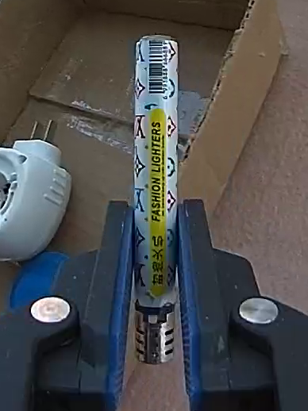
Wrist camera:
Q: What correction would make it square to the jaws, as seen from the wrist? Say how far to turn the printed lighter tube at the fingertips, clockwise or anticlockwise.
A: 0°.
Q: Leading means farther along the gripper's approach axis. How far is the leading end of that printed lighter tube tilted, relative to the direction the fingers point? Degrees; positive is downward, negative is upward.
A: -70
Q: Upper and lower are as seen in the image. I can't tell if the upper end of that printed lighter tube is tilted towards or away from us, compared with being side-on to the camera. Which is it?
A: Towards.
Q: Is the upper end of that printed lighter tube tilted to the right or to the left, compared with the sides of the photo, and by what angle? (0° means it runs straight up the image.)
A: Right by 1°.
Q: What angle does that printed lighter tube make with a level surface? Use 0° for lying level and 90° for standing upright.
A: 28°.
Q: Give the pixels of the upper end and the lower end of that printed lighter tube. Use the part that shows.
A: (158, 36) and (154, 363)
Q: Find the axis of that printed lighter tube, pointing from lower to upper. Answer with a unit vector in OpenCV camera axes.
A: x=0.01, y=-0.99, z=-0.15
